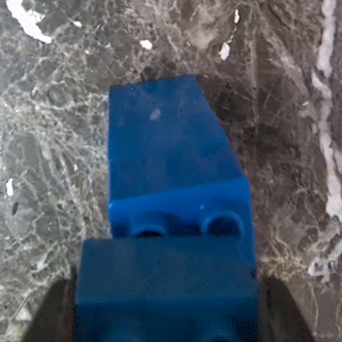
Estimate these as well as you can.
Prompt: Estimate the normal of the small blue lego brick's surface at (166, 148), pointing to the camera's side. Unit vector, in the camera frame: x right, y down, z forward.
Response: x=-0.12, y=-0.88, z=-0.46

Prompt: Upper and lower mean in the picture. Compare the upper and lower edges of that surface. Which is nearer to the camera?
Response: lower

